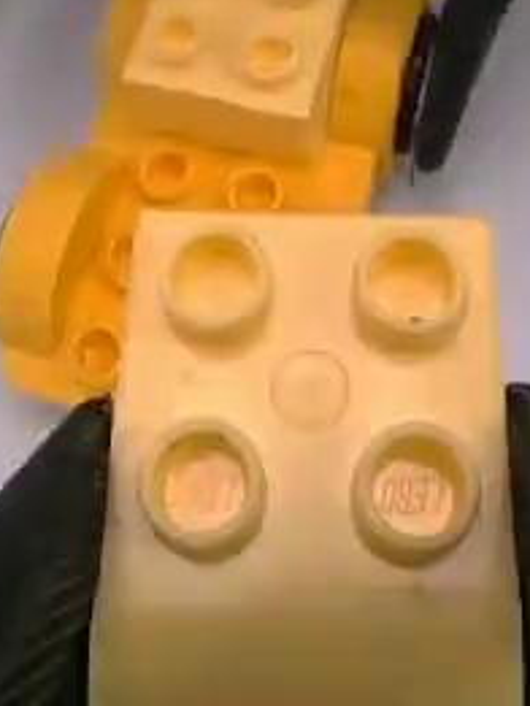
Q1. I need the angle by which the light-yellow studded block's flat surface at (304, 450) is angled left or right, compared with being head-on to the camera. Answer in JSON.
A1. {"direction": "none", "degrees": 0}

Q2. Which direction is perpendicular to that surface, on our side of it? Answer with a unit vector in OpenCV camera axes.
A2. x=-0.03, y=-0.20, z=-0.98

